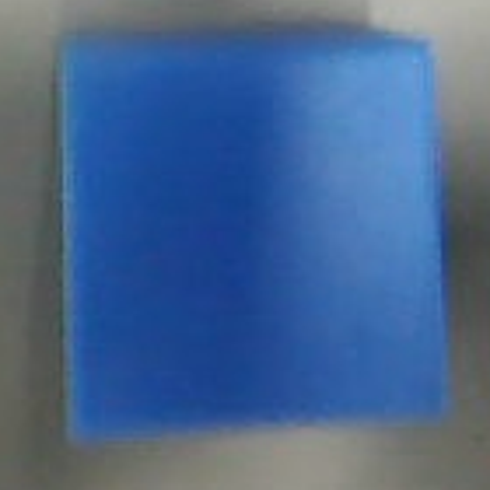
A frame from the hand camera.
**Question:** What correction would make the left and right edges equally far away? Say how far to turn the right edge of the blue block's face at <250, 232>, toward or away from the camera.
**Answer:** Turn it 8 degrees toward the camera.

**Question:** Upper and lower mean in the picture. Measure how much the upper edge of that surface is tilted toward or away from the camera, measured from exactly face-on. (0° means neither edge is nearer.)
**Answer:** 7 degrees toward the camera.

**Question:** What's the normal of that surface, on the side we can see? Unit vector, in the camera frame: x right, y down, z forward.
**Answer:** [0.13, 0.13, -0.98]

